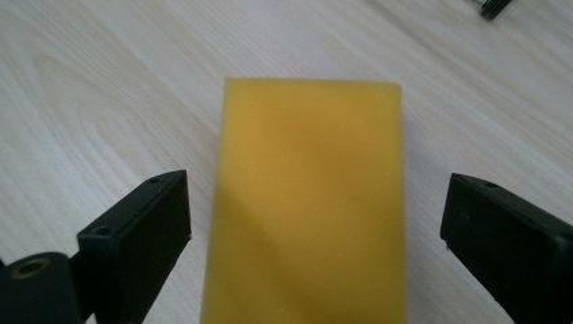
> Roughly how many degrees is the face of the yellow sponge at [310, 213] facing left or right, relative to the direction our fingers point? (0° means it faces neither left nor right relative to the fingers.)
left by 2 degrees
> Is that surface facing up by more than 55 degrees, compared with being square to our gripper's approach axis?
no
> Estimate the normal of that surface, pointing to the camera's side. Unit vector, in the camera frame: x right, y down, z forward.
x=-0.02, y=-0.23, z=-0.97
